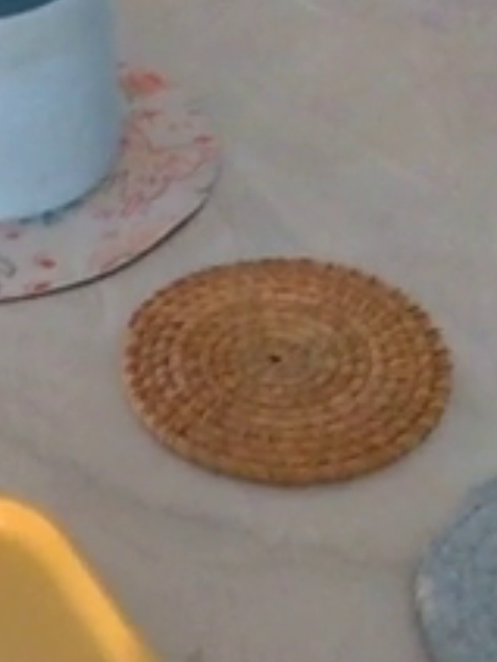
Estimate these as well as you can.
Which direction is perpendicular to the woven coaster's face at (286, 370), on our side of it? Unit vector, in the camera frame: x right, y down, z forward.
(0.06, -0.73, -0.68)
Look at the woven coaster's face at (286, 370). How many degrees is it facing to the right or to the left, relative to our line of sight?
right by 7°
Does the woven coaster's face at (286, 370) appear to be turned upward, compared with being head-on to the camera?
yep
